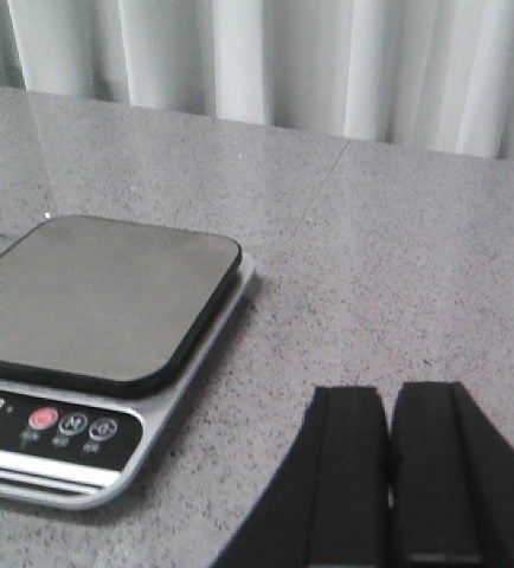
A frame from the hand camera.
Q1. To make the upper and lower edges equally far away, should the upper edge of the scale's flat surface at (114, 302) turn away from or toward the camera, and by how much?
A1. Turn it toward the camera by 53°.

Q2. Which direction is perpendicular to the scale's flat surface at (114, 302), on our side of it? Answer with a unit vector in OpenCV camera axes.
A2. (-0.03, -0.81, -0.59)

